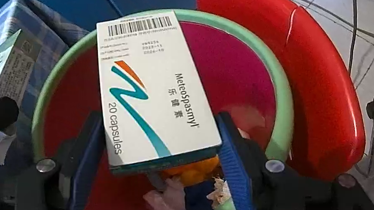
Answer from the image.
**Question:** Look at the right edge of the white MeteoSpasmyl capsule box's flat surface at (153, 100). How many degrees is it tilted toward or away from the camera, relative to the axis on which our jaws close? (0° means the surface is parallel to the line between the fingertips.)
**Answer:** toward by 2°

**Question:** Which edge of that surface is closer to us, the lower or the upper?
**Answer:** lower

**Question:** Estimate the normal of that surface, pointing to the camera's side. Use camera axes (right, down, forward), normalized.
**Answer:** (0.06, -0.48, -0.87)

